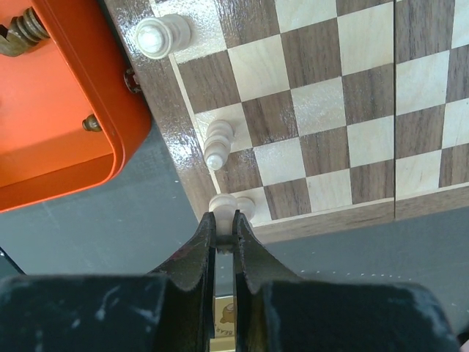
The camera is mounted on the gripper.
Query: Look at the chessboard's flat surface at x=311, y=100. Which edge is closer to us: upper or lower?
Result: the upper edge
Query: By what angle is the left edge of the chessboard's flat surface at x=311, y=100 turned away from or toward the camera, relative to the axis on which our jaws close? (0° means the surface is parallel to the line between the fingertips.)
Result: away from the camera by 2°
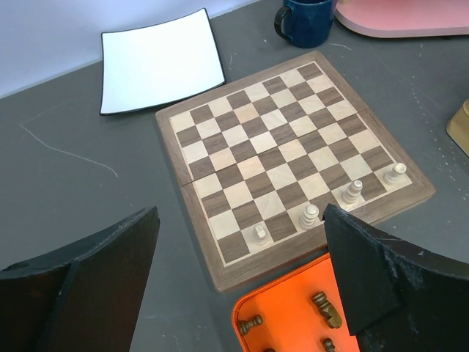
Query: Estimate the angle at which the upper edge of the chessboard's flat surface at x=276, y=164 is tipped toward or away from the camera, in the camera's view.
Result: away from the camera by 29°
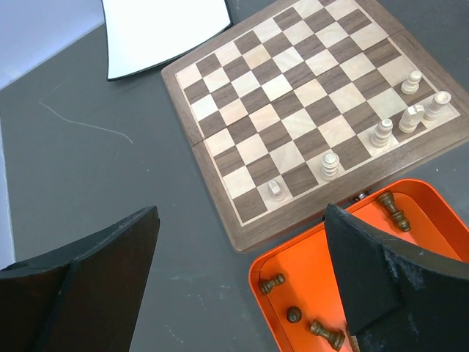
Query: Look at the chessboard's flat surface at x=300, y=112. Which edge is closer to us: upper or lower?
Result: the lower edge
